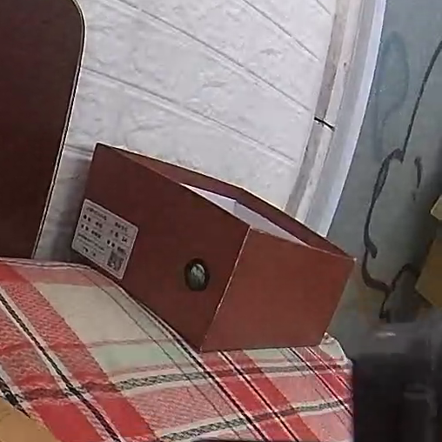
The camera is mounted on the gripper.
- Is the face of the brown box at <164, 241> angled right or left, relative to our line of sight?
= left
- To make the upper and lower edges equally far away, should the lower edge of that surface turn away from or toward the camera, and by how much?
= turn it away from the camera by 3 degrees
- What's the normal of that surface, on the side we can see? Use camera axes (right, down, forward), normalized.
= [-0.50, -0.07, -0.86]
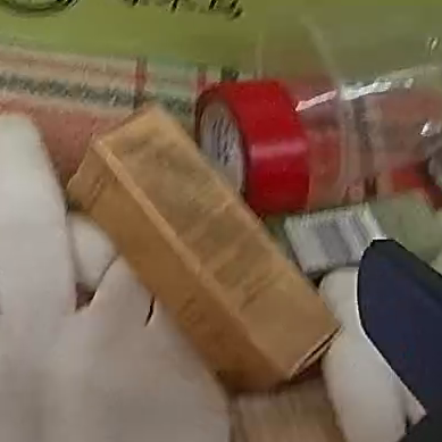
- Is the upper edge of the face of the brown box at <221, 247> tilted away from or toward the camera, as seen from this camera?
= away from the camera
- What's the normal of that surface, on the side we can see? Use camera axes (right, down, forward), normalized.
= [0.33, -0.36, -0.87]
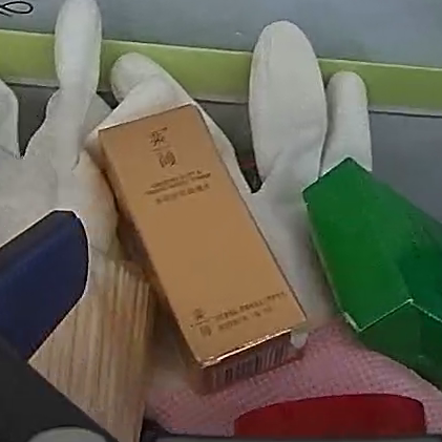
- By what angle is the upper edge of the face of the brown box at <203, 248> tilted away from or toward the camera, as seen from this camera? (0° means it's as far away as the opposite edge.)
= away from the camera by 30 degrees
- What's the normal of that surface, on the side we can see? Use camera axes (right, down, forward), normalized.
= [0.00, -0.53, -0.85]
